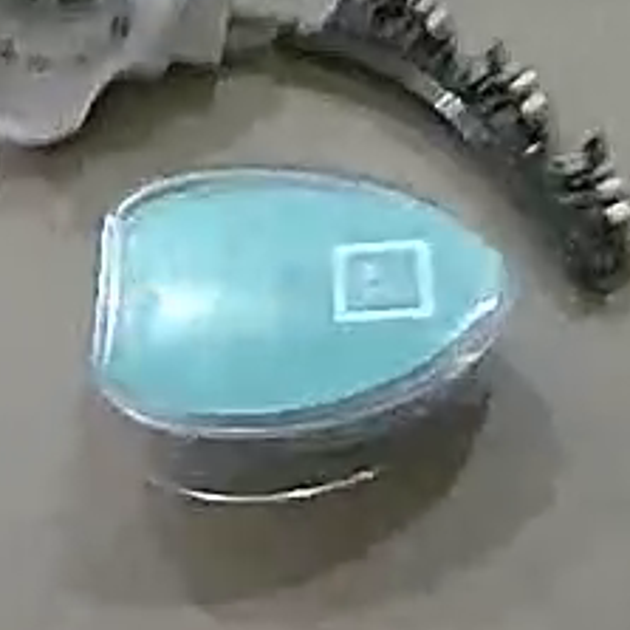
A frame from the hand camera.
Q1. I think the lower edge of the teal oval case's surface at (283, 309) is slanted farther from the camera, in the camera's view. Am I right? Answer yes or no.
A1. no

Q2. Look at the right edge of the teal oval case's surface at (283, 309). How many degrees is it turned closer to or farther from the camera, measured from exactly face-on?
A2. closer to the camera by 7 degrees

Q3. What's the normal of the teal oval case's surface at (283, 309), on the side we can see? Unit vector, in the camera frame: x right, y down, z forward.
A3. [-0.09, -0.50, -0.86]

